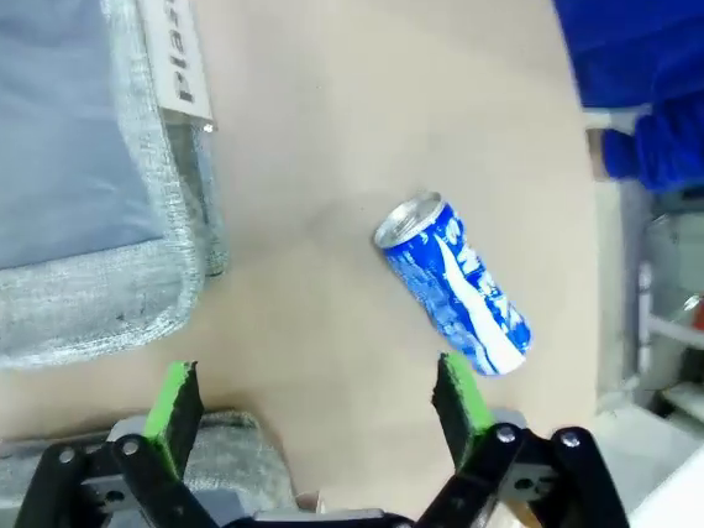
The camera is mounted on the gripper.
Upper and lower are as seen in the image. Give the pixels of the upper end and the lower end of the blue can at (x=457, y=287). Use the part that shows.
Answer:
(x=397, y=206) and (x=514, y=369)
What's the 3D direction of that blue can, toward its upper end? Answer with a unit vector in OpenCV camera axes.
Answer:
(-0.61, -0.75, -0.27)
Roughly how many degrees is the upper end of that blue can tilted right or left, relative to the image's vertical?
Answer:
left by 36 degrees
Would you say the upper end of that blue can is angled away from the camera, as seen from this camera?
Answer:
no
